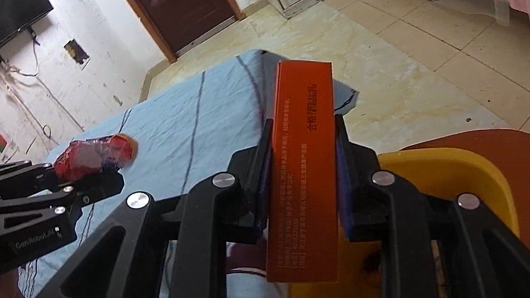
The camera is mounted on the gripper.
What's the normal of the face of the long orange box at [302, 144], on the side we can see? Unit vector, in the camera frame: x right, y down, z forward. [-0.04, -0.32, -0.95]
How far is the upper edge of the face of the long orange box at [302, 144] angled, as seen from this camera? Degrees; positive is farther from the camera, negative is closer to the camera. 20
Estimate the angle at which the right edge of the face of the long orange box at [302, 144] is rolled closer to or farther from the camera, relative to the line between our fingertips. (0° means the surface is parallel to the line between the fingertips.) 4 deg farther from the camera
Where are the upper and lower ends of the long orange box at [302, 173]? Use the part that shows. [305, 60] and [298, 283]
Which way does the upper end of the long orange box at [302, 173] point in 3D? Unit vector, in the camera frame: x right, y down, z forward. [0.09, -0.95, 0.29]
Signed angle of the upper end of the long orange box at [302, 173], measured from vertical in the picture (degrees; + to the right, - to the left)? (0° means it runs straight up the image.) 2
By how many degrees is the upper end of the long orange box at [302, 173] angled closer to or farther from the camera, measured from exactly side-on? 15 deg farther from the camera
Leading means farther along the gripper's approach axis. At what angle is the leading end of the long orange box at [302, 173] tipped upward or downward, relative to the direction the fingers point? 39 deg upward
